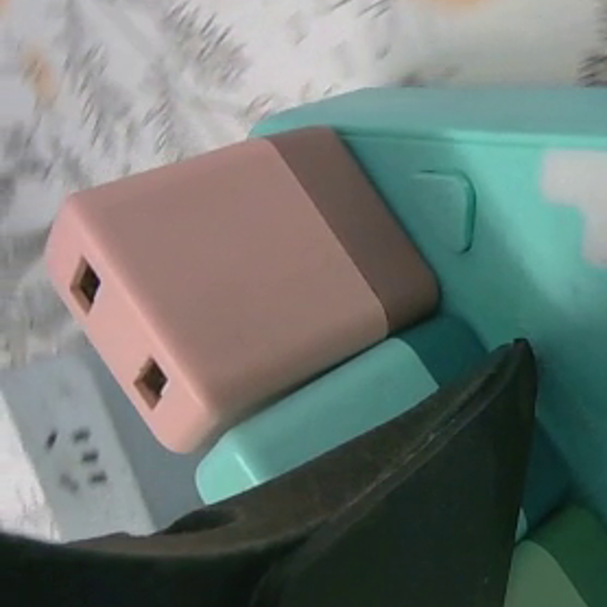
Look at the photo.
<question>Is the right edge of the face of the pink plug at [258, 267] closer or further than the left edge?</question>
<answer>further</answer>
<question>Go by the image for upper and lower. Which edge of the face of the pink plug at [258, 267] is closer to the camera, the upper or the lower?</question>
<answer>lower</answer>
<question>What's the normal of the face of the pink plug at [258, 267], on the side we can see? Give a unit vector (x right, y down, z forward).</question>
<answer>x=0.18, y=-0.42, z=-0.89</answer>
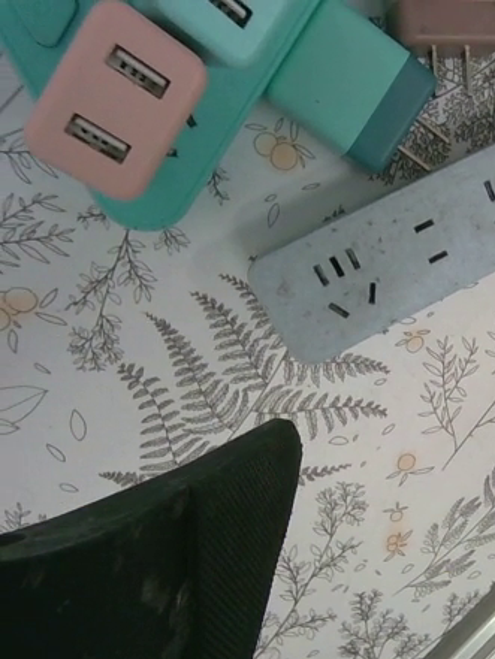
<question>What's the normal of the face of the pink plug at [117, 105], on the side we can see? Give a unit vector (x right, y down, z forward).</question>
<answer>x=0.07, y=0.30, z=-0.95</answer>
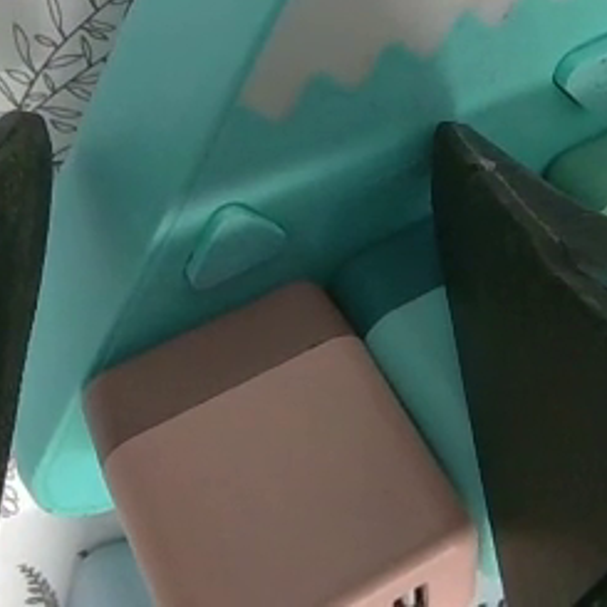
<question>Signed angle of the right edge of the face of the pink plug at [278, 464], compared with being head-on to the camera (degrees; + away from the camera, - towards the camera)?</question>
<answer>-7</answer>
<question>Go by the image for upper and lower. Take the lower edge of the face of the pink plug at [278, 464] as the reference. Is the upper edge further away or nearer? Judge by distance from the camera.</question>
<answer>further away</answer>
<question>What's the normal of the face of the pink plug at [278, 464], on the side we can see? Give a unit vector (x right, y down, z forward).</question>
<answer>x=-0.09, y=-0.49, z=-0.87</answer>
